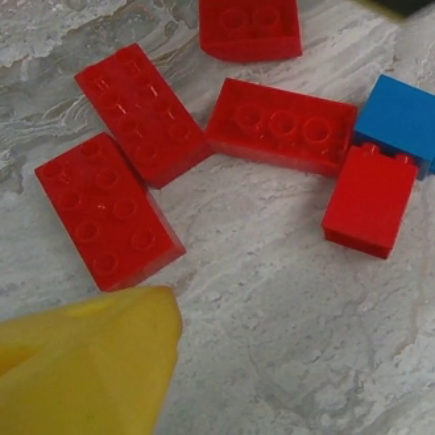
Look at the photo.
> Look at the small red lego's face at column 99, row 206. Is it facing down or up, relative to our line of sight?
up
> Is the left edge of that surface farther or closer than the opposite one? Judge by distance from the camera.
farther
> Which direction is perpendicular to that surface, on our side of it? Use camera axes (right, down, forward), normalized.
x=-0.21, y=-0.22, z=-0.95
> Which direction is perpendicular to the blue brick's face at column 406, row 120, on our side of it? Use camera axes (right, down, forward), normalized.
x=-0.23, y=-0.20, z=-0.95
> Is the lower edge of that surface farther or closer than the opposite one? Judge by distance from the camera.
closer
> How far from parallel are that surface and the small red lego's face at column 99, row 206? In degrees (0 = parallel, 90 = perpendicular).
1 deg
